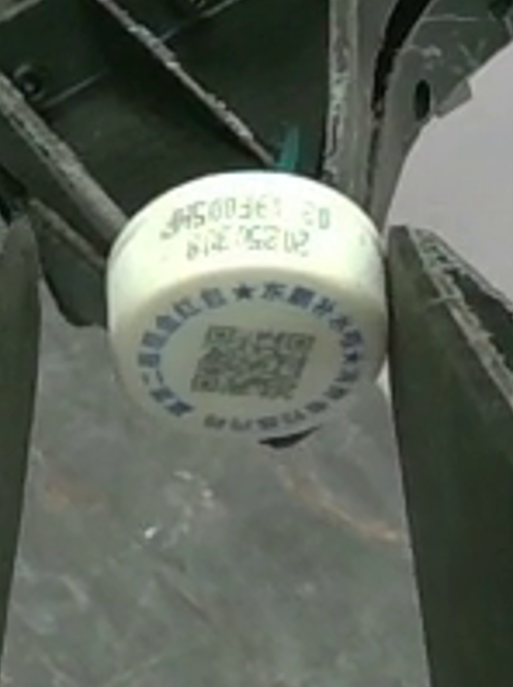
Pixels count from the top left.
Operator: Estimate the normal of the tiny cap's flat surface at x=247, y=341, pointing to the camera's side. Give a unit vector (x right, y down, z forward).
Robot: x=0.02, y=0.74, z=-0.68
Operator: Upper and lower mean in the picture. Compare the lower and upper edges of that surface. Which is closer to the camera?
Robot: The upper edge.
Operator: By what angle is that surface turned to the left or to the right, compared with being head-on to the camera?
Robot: To the right by 1 degree.
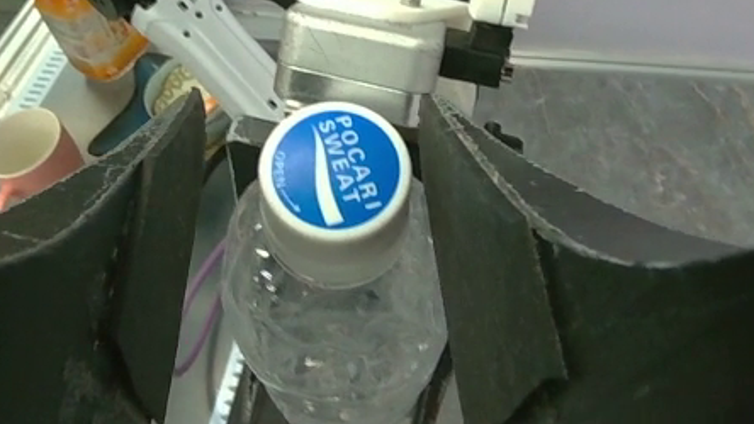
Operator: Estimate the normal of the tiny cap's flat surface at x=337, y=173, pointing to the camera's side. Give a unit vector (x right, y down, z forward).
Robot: x=0.04, y=-0.34, z=-0.94
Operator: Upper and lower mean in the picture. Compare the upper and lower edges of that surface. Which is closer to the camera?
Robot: The lower edge.
